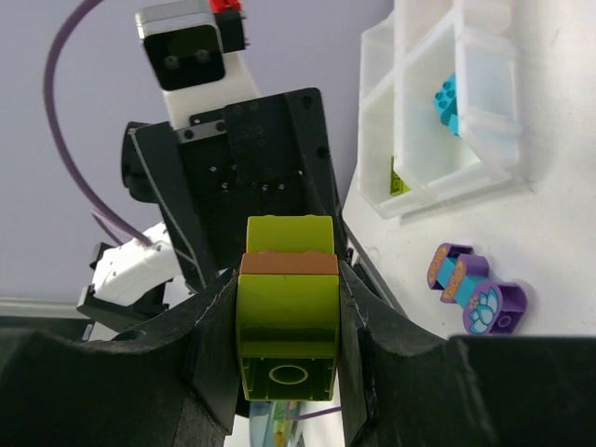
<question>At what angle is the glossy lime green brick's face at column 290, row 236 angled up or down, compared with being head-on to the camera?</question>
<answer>Up by 21°.</answer>
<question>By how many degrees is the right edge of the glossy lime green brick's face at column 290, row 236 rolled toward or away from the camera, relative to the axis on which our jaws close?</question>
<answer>Away by 2°.</answer>
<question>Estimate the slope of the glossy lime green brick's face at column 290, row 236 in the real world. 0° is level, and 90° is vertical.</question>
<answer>74°.</answer>
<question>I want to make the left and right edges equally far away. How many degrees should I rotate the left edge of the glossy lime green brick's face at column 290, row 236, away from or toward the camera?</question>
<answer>0°.</answer>
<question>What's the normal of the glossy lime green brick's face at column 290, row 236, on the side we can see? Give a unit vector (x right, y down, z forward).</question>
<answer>(0.01, -0.39, -0.92)</answer>
